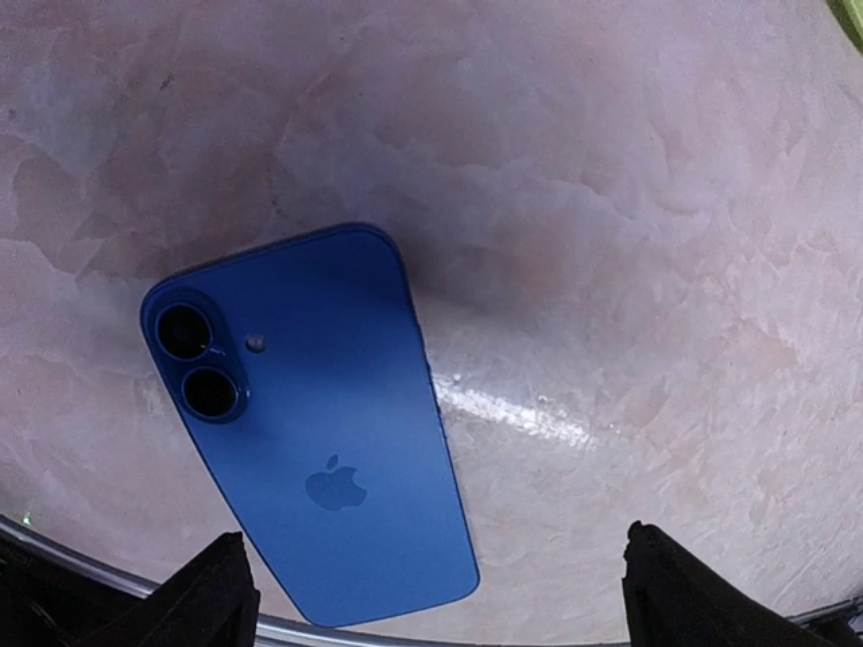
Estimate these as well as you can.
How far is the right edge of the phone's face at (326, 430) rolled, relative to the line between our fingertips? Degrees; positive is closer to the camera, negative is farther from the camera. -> -10
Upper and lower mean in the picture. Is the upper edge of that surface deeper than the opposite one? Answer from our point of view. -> No.
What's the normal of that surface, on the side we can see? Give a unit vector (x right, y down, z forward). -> [0.18, 0.37, -0.91]
